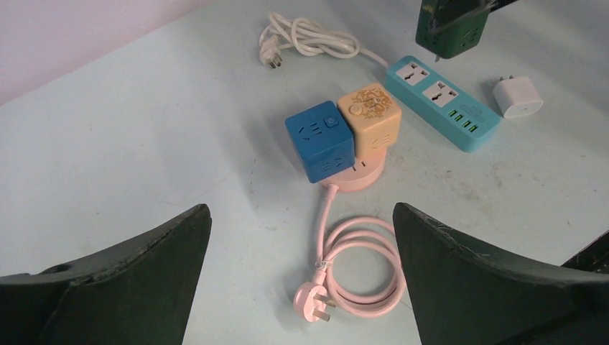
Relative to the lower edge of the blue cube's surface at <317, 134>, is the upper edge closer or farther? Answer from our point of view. Farther.
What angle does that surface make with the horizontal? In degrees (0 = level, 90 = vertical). 2 degrees.
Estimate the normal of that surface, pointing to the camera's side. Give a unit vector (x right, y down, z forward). (-0.17, -0.45, -0.88)
